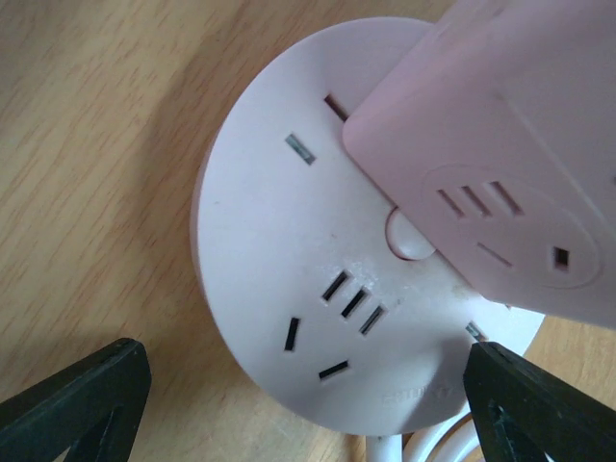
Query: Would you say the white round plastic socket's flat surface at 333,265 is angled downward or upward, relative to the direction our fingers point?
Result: Up
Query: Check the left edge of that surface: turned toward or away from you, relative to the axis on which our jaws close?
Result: Toward
